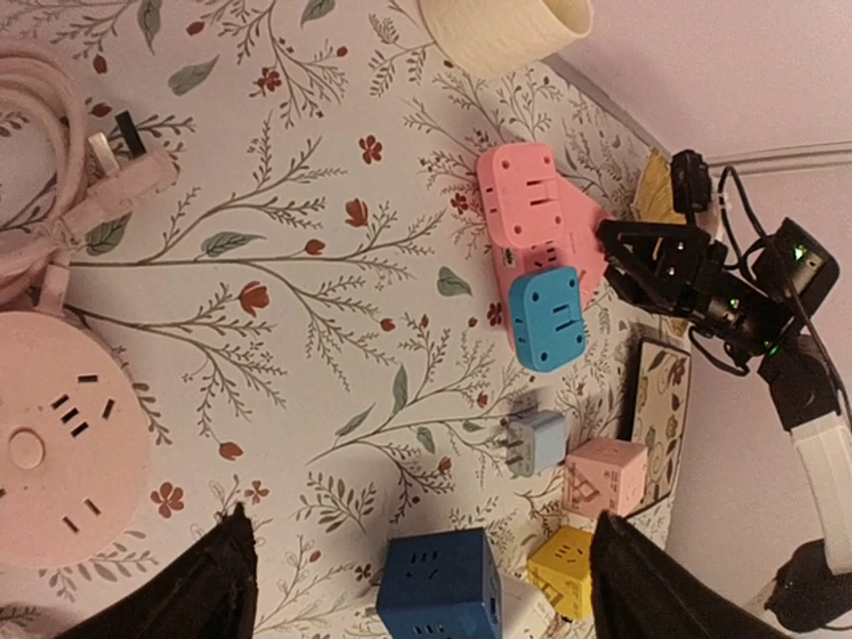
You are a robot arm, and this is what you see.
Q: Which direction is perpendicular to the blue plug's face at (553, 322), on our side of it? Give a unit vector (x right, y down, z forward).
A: x=0.50, y=0.09, z=-0.86
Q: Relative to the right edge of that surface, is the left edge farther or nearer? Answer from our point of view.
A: Nearer.
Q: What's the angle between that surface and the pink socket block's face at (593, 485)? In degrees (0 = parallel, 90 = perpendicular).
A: 80 degrees.
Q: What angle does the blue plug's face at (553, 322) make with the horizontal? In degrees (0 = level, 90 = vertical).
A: 11 degrees.
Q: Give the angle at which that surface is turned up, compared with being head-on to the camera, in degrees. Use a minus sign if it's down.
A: -8
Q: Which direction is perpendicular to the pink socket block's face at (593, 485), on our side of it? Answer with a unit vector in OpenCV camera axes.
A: x=-0.76, y=0.04, z=-0.65
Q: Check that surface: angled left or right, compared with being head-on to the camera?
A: Left.
